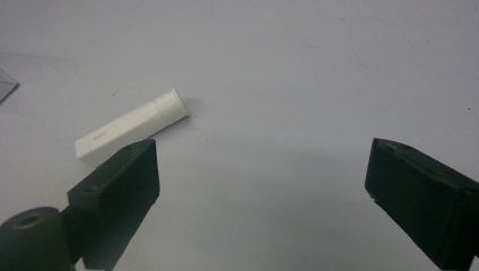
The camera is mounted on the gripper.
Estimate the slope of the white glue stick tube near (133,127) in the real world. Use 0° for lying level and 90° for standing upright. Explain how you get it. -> Ends: left (78,157); right (181,100)
Axis, right to left (right, down, forward): (-0.86, 0.50, -0.11)
Up: (-0.16, -0.54, -0.82)
Result: 2°
